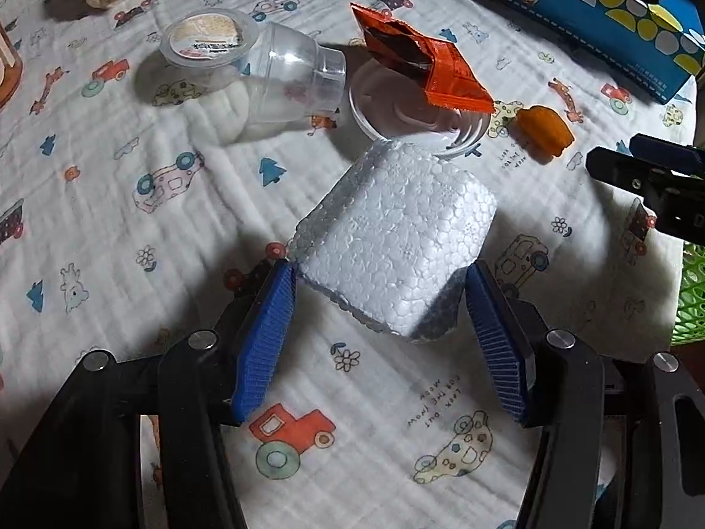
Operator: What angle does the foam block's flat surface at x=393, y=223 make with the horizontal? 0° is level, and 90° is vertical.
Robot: 10°.
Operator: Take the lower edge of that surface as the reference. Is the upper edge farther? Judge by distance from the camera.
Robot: Yep.
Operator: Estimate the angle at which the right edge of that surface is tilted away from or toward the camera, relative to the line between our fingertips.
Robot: 7° away from the camera.
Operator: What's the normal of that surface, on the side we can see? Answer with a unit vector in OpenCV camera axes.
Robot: [0.08, -0.46, -0.89]
